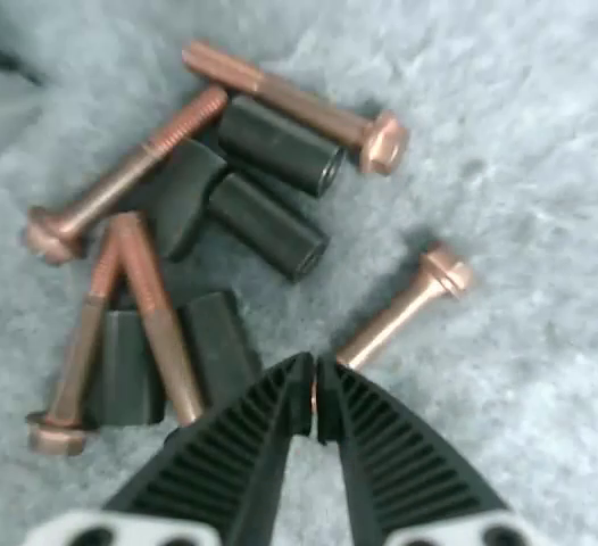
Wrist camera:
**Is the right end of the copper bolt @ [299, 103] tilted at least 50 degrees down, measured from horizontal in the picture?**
no

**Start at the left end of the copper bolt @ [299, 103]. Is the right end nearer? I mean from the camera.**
yes

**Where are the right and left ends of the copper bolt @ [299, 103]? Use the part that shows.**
[402, 153] and [184, 48]

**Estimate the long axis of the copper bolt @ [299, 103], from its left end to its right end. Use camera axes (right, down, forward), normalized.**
x=0.85, y=0.46, z=-0.24

